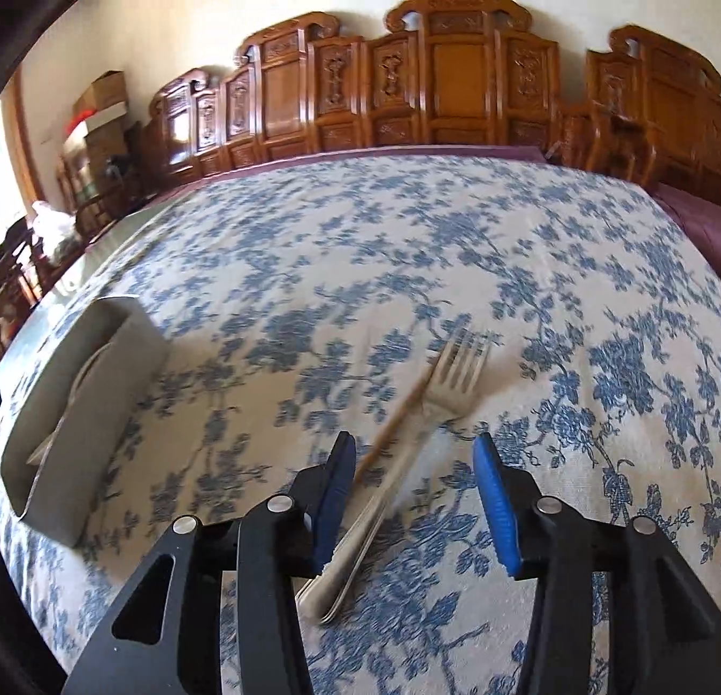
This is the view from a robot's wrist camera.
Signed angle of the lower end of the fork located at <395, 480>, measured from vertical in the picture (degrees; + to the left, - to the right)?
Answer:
31
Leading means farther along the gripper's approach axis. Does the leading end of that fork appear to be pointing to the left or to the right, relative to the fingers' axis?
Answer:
Right
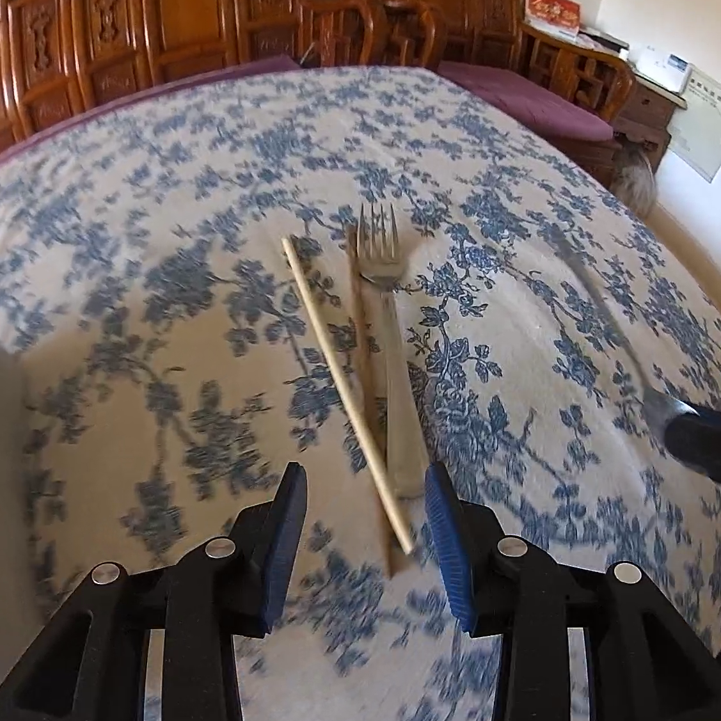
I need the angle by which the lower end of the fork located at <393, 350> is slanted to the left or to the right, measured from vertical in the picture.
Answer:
8 deg right
